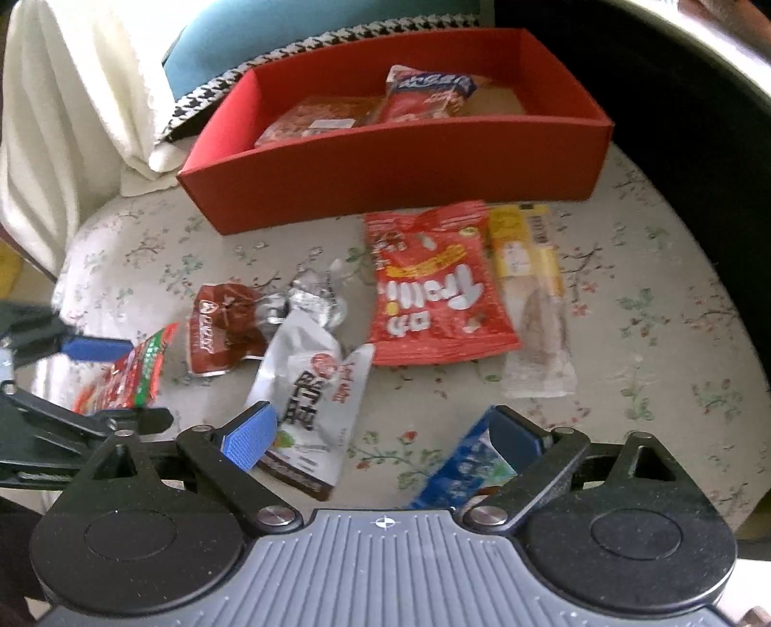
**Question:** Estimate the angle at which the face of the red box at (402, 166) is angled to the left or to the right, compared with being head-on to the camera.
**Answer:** 2 deg right.

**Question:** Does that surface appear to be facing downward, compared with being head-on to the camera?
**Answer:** Yes.

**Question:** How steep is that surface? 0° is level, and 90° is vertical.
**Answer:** 88 deg.

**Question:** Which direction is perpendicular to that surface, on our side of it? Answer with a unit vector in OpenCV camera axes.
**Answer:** [-0.01, 0.88, -0.47]

